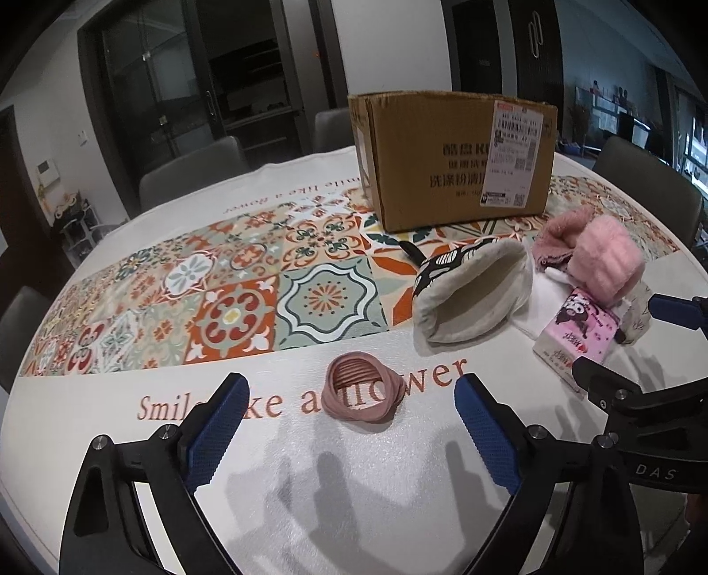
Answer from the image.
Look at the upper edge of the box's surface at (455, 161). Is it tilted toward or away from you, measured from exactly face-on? toward
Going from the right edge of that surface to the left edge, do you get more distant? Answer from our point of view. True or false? false
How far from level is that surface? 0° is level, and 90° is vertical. 90 degrees
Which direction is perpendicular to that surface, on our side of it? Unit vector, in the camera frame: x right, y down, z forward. (0.13, 0.65, -0.75)
